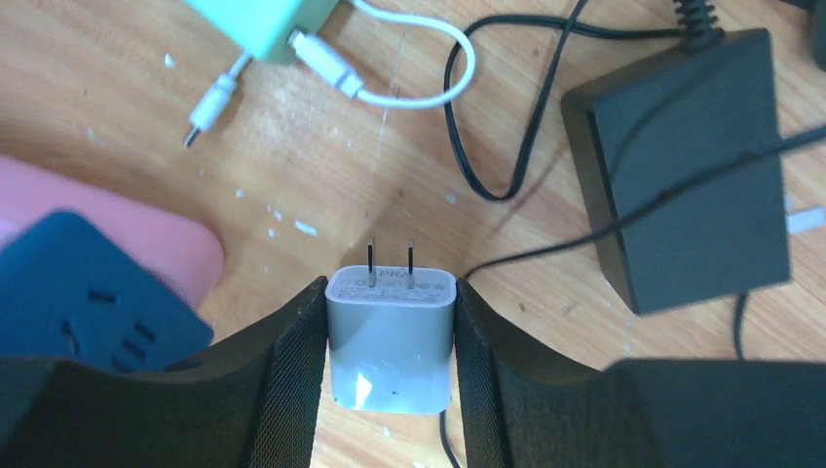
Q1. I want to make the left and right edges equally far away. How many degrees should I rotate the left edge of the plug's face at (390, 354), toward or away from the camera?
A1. Turn it toward the camera by 7°.

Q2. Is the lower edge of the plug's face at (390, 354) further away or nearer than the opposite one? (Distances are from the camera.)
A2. Further away.

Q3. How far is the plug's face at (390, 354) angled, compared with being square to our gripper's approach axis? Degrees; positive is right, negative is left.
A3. -4

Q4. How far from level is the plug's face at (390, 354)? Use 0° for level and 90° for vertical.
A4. 5°.

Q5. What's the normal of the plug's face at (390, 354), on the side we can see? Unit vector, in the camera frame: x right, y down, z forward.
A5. (-0.06, 0.28, -0.96)

